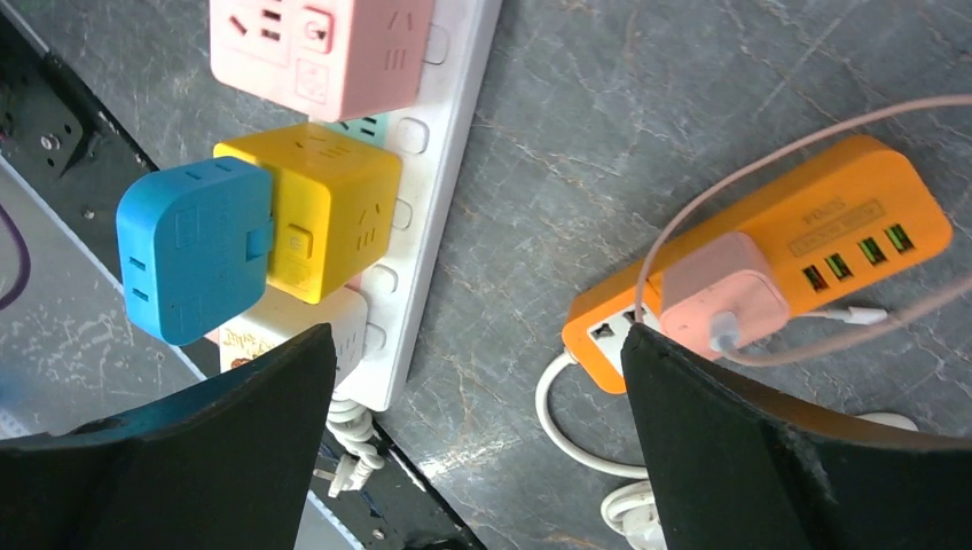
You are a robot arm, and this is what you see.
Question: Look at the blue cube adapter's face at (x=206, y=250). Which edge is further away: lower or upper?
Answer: lower

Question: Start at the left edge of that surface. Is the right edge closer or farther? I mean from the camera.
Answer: farther

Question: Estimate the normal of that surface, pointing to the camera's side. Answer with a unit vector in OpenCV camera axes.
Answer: (0.90, 0.39, -0.21)

